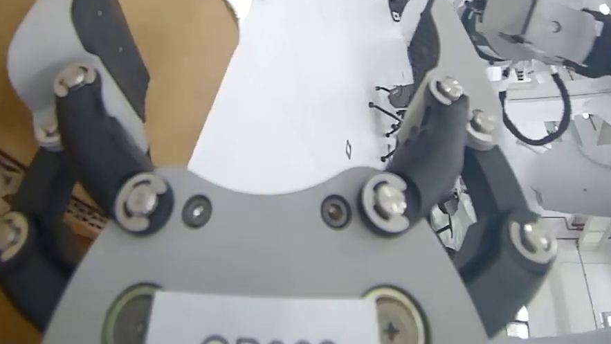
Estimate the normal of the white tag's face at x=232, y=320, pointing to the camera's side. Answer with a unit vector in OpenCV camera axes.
x=0.05, y=-0.36, z=-0.93

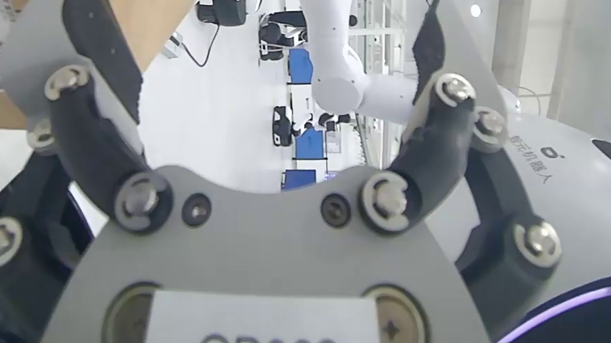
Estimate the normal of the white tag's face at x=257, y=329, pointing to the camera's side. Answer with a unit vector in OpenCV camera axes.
x=0.01, y=-0.48, z=-0.88

